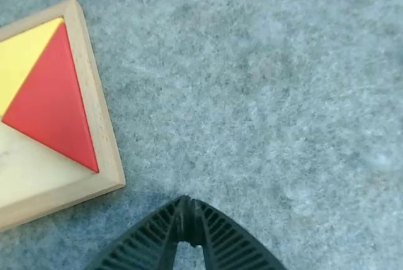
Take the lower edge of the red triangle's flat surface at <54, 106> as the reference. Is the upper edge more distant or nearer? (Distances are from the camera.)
more distant
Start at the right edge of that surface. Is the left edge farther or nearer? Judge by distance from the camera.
farther
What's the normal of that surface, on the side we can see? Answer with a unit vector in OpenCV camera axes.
(-0.16, -0.28, -0.95)
